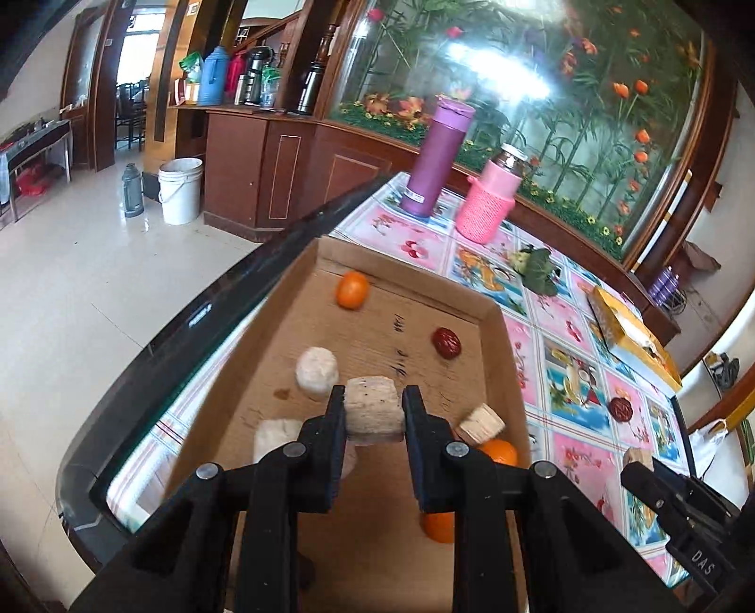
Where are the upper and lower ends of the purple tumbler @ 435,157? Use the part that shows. 458,101 and 412,214
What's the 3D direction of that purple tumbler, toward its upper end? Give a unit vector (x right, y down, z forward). x=0.29, y=-0.72, z=-0.63
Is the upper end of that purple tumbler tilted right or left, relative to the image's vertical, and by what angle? 22 degrees right
